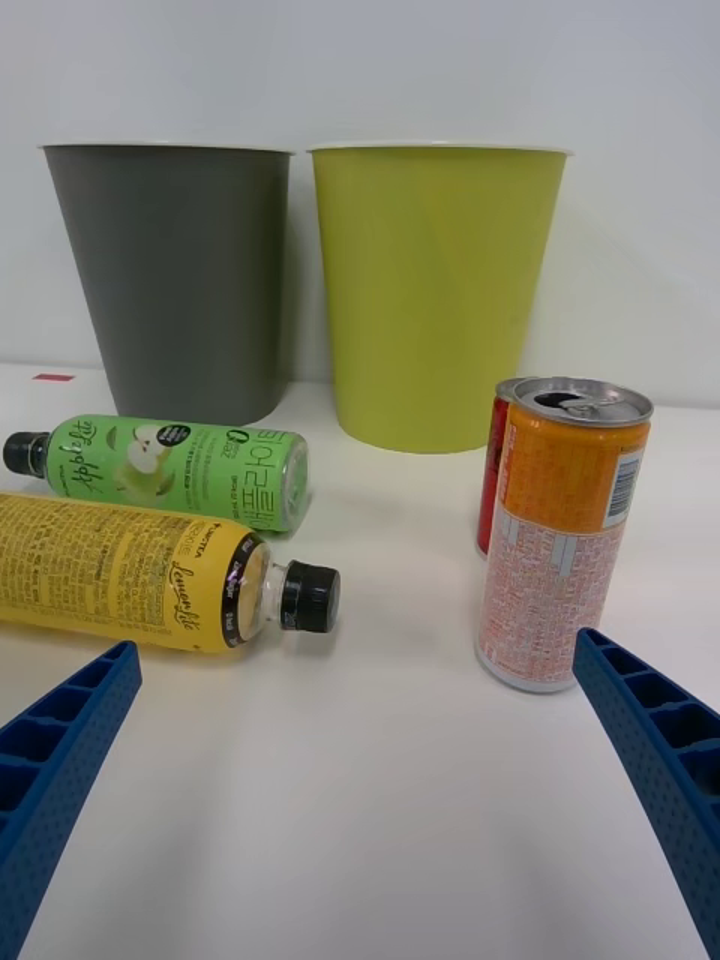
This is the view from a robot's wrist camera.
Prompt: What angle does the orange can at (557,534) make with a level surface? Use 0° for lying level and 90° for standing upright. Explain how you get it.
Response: Ends: upper (589,380); lower (524,689)
Axis, lower to upper (right, down, forward): [0.03, -0.89, -0.45]
Up: [0.02, -0.89, -0.46]
Result: 89 deg.

